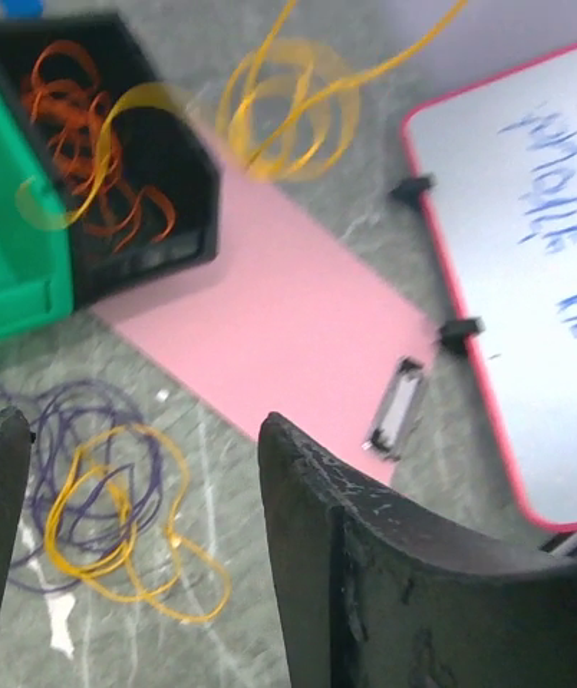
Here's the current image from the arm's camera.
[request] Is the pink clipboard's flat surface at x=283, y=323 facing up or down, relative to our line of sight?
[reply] up
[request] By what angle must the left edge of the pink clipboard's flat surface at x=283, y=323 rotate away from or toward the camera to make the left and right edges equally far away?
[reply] turn it away from the camera by 37°
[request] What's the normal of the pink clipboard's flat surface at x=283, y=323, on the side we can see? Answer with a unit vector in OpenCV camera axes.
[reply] x=0.55, y=-0.39, z=-0.74
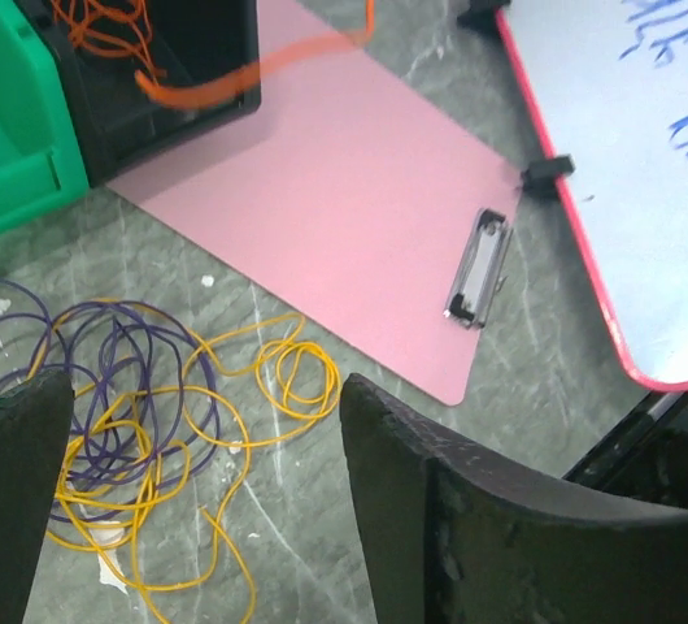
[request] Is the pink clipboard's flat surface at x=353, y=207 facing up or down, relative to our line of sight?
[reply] up
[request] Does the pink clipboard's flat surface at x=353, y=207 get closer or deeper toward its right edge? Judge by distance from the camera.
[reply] deeper
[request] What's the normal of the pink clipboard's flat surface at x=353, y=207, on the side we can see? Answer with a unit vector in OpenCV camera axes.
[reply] x=0.52, y=-0.28, z=-0.81
